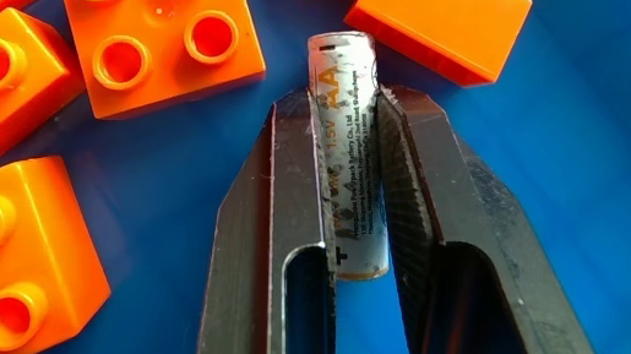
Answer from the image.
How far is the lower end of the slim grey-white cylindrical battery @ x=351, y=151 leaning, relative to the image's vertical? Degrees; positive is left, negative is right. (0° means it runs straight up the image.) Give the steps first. Ends: lower x=364, y=279; upper x=339, y=32
Result: -6
